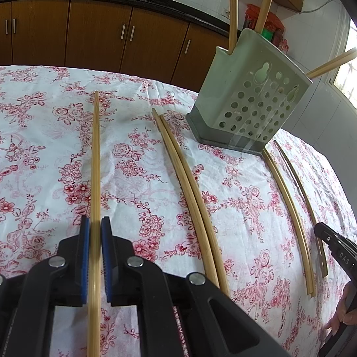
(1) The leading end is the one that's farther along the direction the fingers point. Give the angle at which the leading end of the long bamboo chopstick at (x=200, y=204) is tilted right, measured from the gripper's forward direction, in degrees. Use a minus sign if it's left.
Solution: -5
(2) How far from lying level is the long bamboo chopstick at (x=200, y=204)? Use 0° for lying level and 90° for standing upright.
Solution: 0 deg
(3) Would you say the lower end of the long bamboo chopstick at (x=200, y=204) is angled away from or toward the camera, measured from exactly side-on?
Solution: Toward the camera
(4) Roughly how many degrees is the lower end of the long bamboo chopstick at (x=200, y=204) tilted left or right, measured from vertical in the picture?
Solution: Right by 20 deg
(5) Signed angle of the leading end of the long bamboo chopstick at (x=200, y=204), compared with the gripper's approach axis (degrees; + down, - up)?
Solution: -37
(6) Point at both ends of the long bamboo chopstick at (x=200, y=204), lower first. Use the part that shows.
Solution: (x=226, y=297) and (x=161, y=115)
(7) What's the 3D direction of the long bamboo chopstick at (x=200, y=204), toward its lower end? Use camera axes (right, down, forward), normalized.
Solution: x=0.31, y=0.80, z=-0.51
